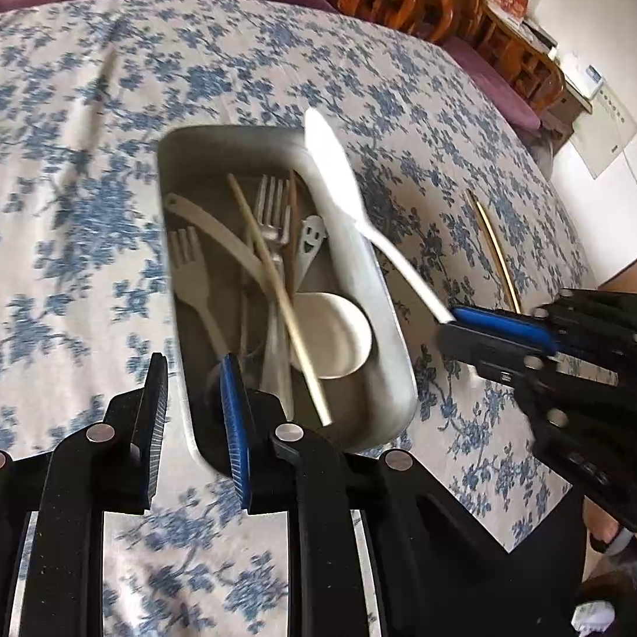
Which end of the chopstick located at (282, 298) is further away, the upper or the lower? Upper.
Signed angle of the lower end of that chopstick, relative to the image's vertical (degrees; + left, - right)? -21
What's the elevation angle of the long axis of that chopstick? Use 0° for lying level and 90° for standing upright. 10 degrees.
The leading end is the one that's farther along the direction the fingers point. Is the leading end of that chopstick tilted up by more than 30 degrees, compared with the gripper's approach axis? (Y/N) Y
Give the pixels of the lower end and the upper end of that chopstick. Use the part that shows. (327, 425) and (229, 173)
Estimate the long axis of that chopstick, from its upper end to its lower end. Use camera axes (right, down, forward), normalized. x=0.37, y=0.86, z=-0.36
